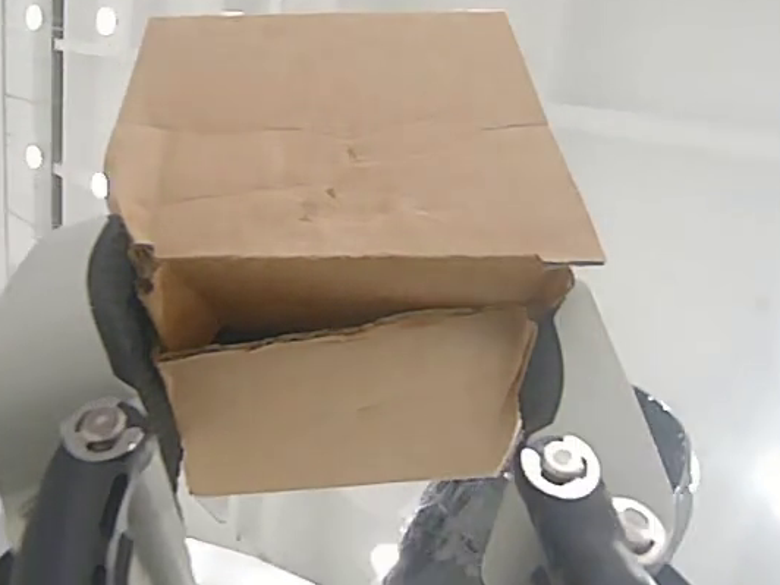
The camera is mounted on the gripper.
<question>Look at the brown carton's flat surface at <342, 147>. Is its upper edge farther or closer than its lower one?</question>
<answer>Farther</answer>
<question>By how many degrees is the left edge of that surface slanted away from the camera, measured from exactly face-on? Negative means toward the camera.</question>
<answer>-3</answer>
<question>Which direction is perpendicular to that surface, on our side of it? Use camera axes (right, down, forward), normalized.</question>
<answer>x=0.09, y=-0.64, z=-0.77</answer>
